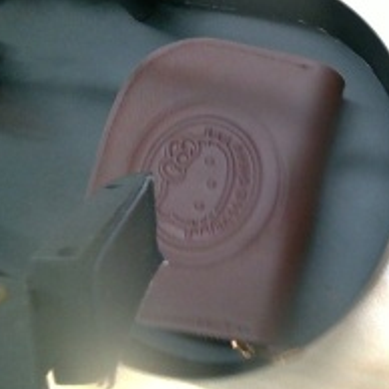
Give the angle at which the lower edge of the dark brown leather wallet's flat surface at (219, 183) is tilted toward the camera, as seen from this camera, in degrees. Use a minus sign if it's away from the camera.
10
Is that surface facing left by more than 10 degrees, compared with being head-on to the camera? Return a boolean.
True
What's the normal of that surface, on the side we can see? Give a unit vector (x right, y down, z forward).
(-0.38, -0.14, -0.91)
